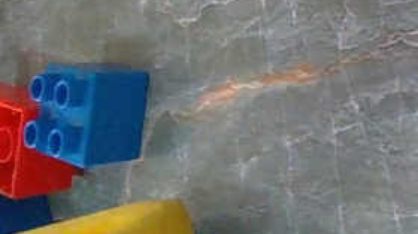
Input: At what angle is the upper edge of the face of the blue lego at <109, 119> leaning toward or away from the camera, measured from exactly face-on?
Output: Toward the camera by 12°.
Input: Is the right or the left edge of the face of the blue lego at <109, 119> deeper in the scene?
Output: The right edge.
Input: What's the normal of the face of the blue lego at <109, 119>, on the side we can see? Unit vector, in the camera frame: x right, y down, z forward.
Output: (0.57, 0.18, -0.80)
